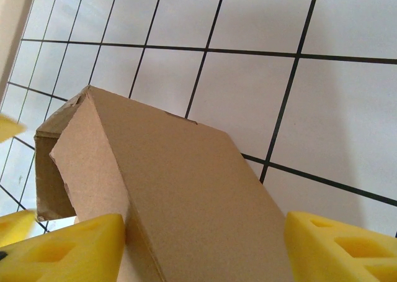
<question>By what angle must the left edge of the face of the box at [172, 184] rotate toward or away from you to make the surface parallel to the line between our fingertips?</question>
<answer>Turn it away from me by 43 deg</answer>
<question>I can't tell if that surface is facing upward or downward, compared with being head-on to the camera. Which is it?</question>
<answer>Upward</answer>
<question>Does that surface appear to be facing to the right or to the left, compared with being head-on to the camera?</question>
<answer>To the right</answer>
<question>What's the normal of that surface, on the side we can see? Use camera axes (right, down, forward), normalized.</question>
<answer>[0.67, -0.65, -0.36]</answer>
